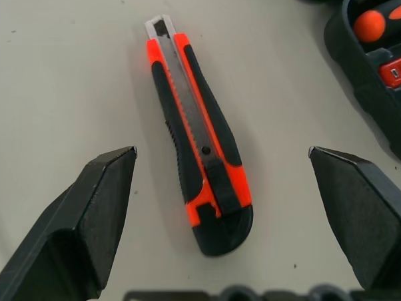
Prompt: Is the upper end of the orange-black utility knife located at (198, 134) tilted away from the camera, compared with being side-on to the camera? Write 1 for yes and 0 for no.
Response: 1

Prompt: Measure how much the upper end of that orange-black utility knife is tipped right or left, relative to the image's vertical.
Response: 17° left

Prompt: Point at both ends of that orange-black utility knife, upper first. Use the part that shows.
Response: (161, 15) and (234, 250)

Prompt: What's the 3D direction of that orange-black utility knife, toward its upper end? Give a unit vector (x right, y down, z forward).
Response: (-0.28, -0.93, 0.23)

